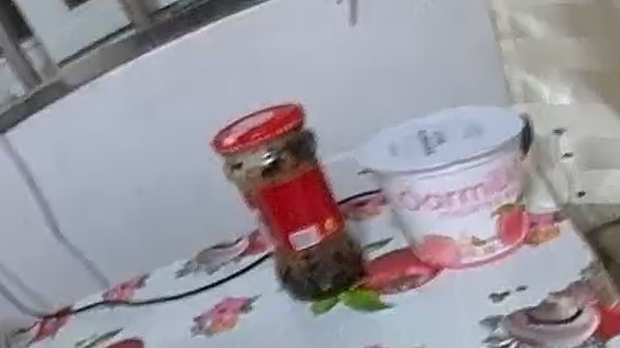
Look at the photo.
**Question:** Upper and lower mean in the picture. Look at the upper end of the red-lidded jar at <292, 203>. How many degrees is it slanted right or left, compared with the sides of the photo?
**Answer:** 23° left

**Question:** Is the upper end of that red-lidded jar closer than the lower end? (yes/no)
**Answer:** Yes

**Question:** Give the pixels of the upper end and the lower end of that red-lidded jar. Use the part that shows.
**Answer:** <253, 112> and <330, 296>

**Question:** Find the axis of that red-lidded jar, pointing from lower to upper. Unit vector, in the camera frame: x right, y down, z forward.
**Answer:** [-0.33, -0.89, -0.31]

